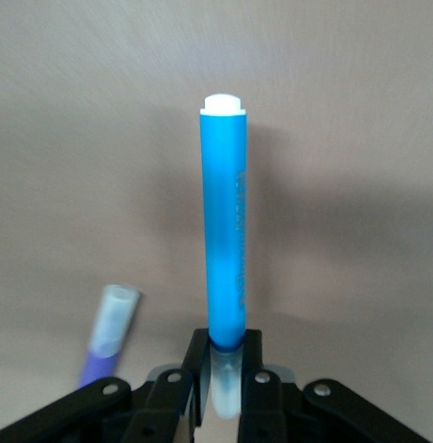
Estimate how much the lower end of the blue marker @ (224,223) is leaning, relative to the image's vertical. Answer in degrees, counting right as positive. 1
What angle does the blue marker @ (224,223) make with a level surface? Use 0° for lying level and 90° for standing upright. 6°.
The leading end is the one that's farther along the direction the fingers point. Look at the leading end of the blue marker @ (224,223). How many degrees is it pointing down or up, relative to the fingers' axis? Down by 76°.
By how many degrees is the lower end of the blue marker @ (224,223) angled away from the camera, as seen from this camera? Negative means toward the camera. 24
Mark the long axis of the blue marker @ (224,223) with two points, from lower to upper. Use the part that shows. (227,351) and (221,94)
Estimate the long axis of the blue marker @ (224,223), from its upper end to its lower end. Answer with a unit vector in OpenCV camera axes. (0.03, 0.93, 0.36)
